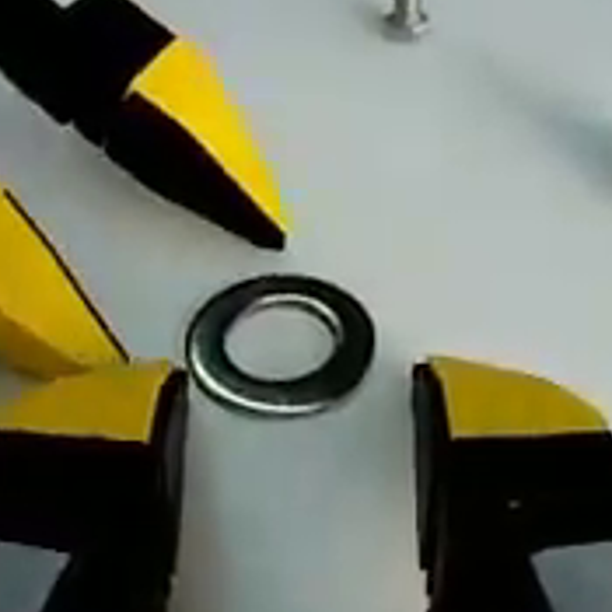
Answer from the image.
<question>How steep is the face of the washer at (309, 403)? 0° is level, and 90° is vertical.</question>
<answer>2°</answer>
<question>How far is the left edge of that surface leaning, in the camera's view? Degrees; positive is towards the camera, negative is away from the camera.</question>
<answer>-3</answer>
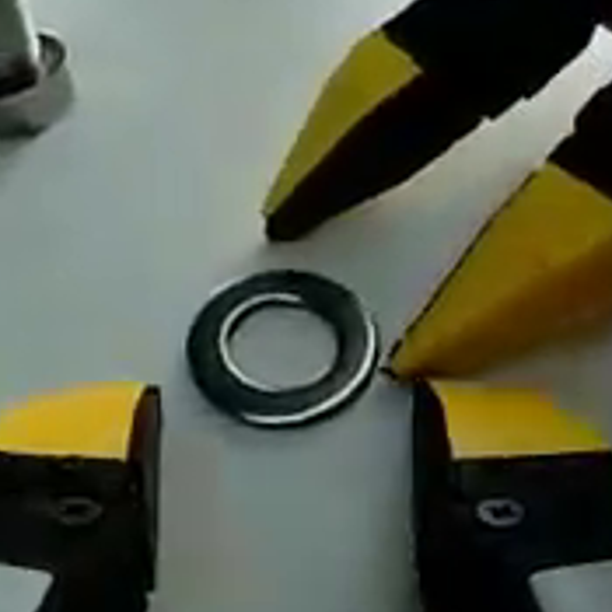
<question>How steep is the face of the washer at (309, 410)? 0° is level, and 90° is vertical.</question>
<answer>2°</answer>
